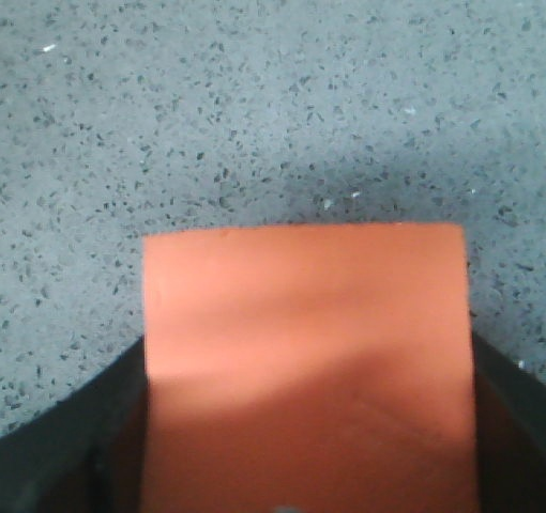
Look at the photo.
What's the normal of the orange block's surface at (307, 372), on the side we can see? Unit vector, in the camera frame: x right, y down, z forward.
[0.00, -0.16, -0.99]
